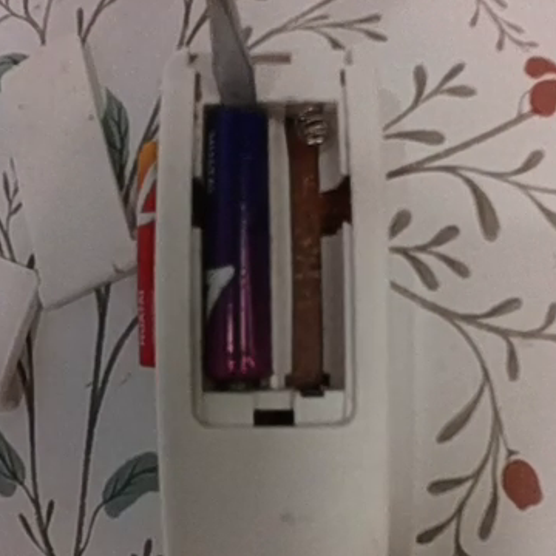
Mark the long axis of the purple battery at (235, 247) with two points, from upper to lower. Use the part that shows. (235, 107) and (238, 387)
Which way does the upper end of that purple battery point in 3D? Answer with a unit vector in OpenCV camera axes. [-0.02, -0.99, 0.12]
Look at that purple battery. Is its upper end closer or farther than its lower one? Farther.
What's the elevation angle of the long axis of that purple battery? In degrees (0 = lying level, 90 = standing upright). 2°.
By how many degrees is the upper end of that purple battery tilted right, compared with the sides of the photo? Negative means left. -1
